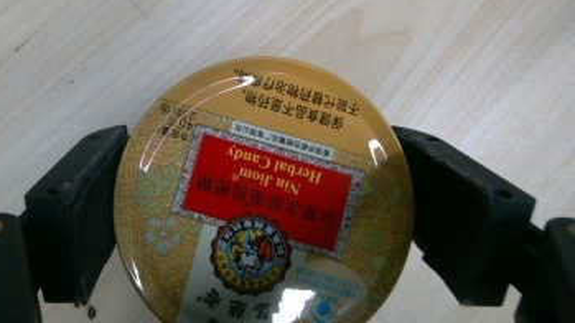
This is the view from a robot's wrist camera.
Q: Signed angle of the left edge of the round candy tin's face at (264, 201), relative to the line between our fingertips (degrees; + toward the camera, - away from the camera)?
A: 0
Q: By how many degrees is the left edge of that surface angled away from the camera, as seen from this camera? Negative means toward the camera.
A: -6
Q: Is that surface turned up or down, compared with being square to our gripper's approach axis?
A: Up.
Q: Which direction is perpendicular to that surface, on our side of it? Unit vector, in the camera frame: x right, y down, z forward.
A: [0.16, 0.00, -0.99]
